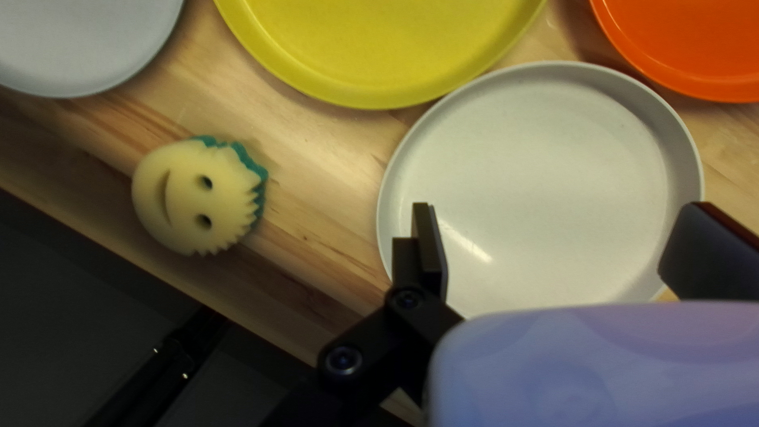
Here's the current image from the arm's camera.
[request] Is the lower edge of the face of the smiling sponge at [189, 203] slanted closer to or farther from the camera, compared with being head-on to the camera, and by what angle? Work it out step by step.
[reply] Normal (right, down, forward): (-0.07, 0.34, -0.94)
Result: 21 degrees farther from the camera
